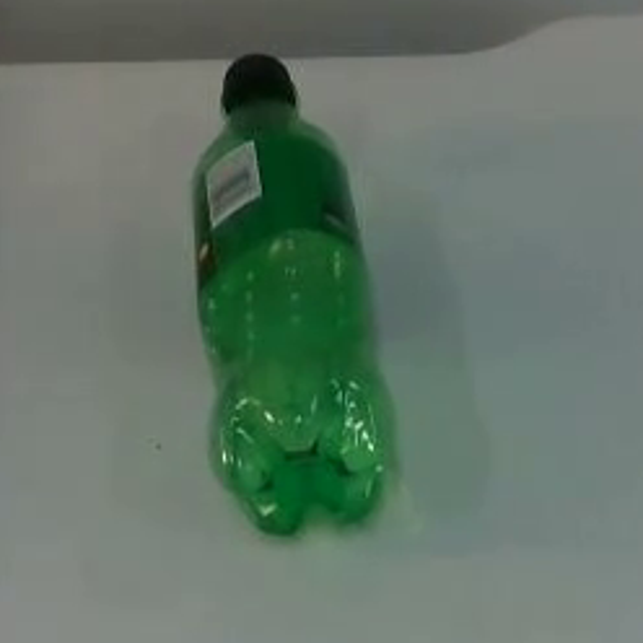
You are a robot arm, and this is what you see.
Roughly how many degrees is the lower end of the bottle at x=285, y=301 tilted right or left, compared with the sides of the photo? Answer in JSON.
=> {"direction": "right", "degrees": 6}
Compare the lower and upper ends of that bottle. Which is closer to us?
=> The lower end
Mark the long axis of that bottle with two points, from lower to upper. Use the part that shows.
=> x=309, y=530 and x=258, y=54
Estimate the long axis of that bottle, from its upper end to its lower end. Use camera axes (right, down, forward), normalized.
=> x=0.09, y=0.72, z=-0.69
